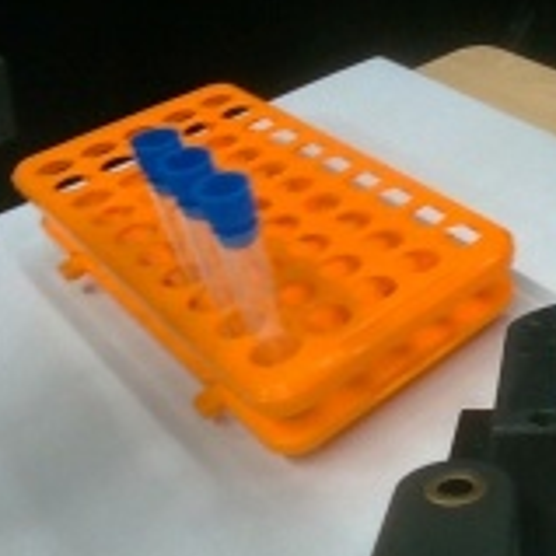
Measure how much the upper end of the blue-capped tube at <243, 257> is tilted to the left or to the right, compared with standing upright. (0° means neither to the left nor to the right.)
To the right by 5 deg.
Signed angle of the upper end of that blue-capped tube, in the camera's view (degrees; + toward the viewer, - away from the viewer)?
44
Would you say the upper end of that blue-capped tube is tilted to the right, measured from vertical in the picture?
No.
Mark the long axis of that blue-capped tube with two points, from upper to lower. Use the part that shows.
<221, 172> and <264, 339>
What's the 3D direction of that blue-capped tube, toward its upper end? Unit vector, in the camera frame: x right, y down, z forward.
[-0.13, -0.69, -0.72]
